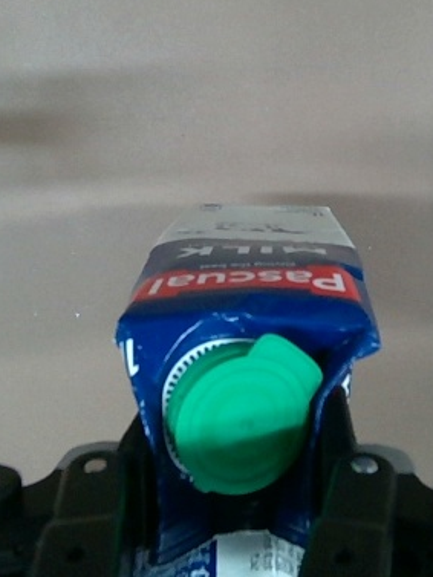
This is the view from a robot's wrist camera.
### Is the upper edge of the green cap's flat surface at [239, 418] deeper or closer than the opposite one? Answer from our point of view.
Closer

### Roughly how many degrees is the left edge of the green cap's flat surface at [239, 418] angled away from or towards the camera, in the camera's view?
6 degrees towards the camera

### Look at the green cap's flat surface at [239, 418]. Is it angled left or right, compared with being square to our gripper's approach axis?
Right

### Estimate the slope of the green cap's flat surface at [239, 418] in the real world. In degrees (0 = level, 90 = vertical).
10 degrees

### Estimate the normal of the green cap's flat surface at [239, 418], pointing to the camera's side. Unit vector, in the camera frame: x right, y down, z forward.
[0.06, 0.17, -0.98]

